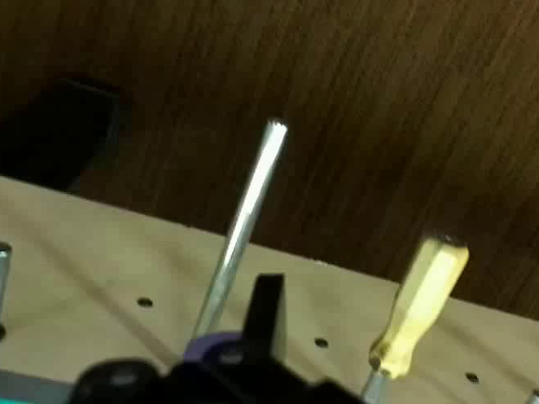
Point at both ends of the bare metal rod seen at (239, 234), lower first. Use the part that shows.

(196, 352) and (280, 120)

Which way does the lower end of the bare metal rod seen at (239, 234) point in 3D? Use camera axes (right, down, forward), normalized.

[-0.33, 0.88, 0.34]

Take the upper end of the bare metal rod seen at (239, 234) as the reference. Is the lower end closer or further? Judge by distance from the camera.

Further.

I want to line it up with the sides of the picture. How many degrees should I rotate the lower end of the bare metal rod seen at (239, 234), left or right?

Turn it right by 20°.

